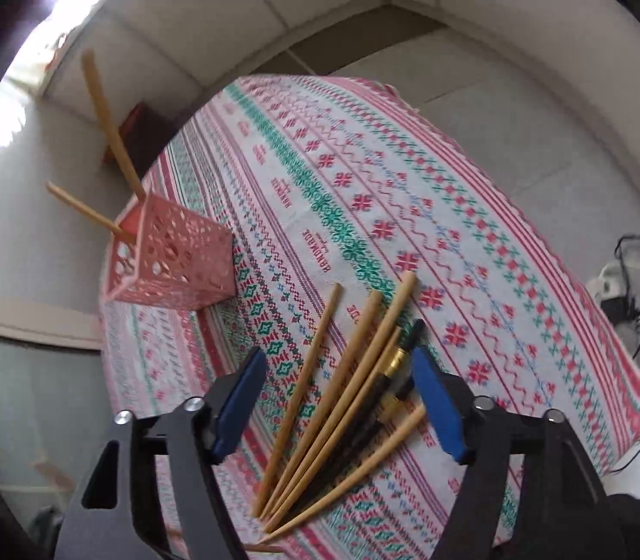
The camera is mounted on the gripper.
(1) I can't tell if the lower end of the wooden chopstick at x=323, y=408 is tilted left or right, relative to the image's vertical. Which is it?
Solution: left
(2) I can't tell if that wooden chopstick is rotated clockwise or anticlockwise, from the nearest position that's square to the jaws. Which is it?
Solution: clockwise
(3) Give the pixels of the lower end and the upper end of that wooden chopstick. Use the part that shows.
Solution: x=262, y=518 and x=380, y=291
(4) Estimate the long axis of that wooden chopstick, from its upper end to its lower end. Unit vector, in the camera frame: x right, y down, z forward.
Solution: (-0.42, 0.91, -0.01)
